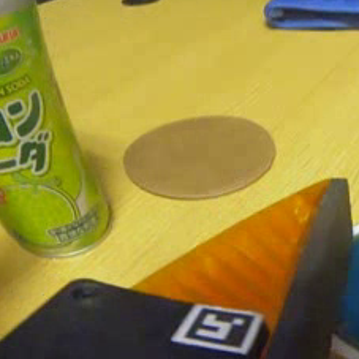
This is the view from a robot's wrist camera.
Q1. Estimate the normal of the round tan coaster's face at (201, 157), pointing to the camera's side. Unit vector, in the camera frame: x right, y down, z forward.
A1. x=-0.20, y=-0.76, z=-0.62

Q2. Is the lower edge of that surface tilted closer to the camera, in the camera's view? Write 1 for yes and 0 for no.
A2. 1

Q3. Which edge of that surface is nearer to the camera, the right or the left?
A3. right

